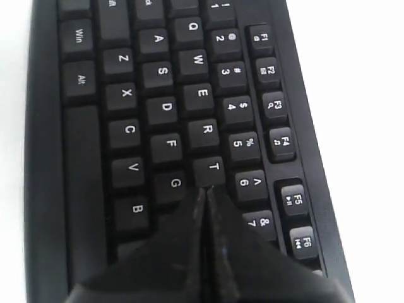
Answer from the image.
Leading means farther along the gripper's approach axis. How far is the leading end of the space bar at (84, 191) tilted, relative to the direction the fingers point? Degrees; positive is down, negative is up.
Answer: -57
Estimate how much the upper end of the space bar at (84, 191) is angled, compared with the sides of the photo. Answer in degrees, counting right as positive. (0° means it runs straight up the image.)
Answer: -3
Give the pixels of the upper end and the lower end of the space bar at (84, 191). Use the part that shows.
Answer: (78, 107) and (89, 282)
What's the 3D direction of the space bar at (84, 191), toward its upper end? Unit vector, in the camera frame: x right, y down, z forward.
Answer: x=-0.15, y=-0.97, z=0.18
